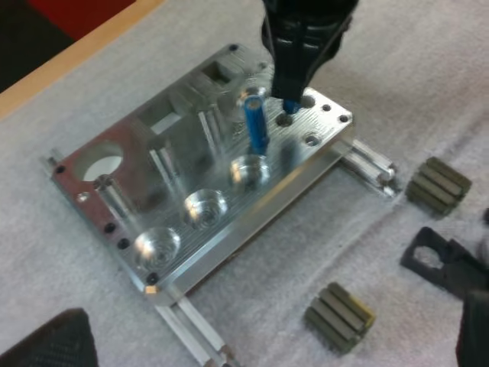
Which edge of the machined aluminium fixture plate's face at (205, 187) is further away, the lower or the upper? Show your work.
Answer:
Normal (right, down, forward): (-0.17, -0.54, -0.82)
Result: the upper edge
